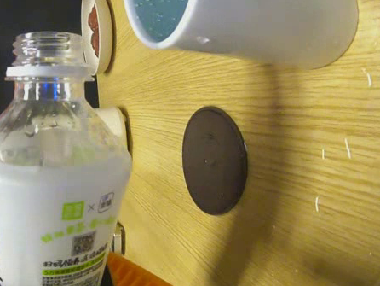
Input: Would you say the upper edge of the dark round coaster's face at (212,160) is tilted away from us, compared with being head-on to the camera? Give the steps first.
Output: Normal (right, down, forward): (-0.85, 0.07, -0.53)
Result: no
